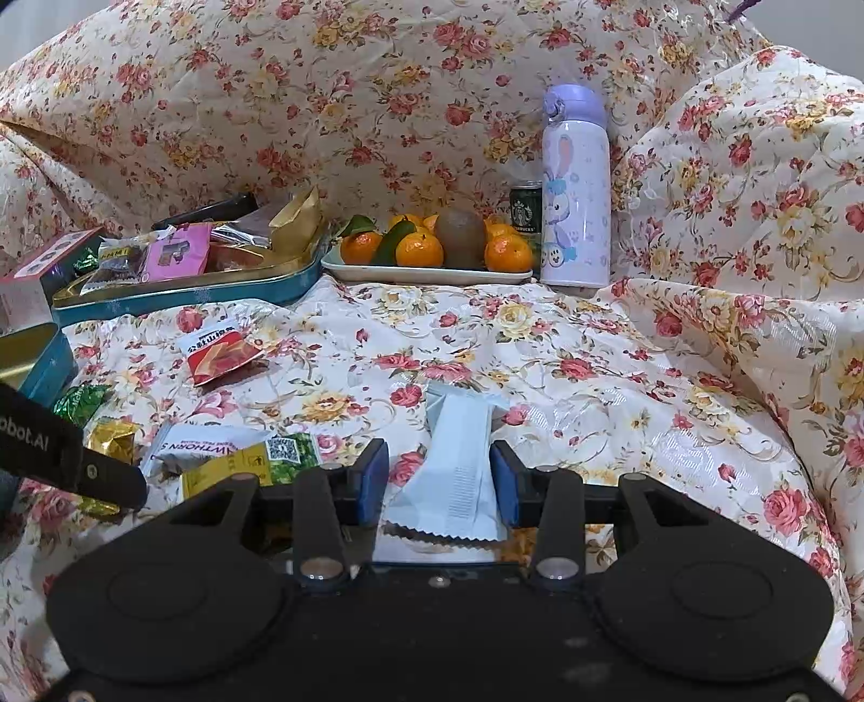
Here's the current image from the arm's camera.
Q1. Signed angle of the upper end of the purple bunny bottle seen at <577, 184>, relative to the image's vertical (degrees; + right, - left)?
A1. 1

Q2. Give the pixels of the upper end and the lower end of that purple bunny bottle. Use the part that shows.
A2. <575, 84> and <572, 286>

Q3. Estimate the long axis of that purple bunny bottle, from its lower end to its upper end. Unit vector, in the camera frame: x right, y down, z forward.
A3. [0.05, -0.98, -0.18]

